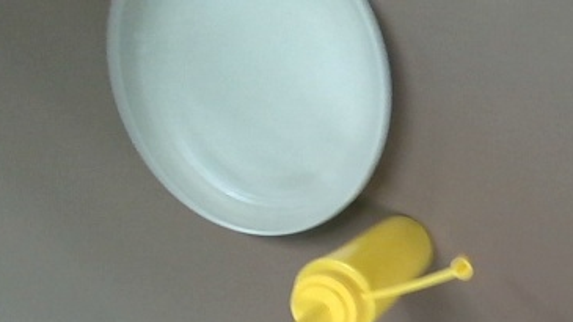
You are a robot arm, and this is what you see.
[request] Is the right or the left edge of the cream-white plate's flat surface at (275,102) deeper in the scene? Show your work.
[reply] Normal (right, down, forward): x=-0.43, y=0.11, z=-0.89
Result: left
